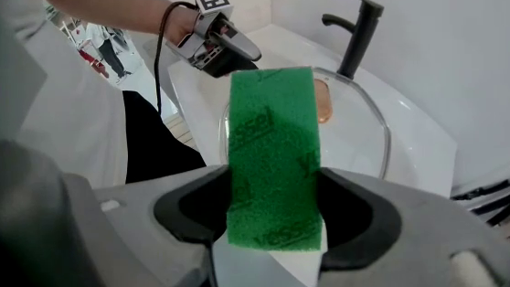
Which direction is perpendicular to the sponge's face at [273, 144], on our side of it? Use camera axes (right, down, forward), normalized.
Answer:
[-0.16, 0.09, -0.98]
